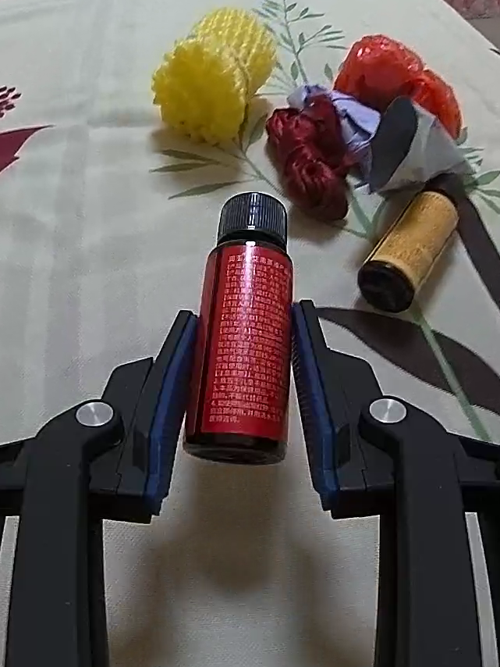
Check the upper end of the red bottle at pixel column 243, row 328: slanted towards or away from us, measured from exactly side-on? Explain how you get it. Ends: upper column 252, row 192; lower column 234, row 463
Axis, lower to upper (right, down, forward): [0.05, -0.89, 0.46]
Result: away
